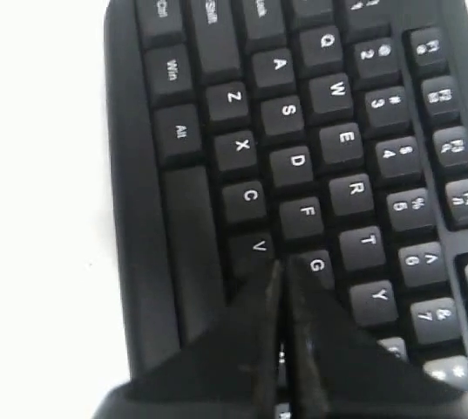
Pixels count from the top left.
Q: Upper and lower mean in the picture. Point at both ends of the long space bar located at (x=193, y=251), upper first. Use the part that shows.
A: (x=181, y=168) and (x=205, y=339)
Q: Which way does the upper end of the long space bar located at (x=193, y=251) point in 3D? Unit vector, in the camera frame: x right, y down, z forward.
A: [-0.16, -0.98, 0.13]
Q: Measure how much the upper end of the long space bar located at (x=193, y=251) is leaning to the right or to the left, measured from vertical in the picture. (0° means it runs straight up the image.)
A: to the left by 8 degrees
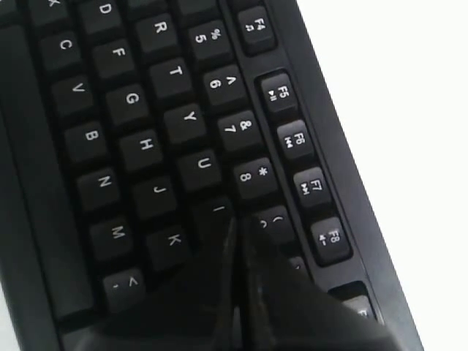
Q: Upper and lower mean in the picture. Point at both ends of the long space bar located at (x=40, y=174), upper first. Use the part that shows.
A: (x=7, y=26) and (x=72, y=315)
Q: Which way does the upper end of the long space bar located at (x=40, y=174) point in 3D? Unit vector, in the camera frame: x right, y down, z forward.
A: [-0.28, -0.96, 0.08]
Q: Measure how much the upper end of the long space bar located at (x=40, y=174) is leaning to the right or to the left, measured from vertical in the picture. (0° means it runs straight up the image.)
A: to the left by 13 degrees
